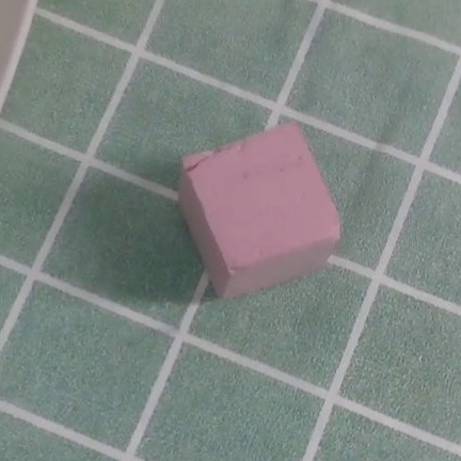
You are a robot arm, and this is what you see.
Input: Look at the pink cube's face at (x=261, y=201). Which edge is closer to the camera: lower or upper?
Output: lower
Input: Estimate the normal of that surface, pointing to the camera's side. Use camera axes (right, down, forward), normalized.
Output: [0.07, -0.30, -0.95]
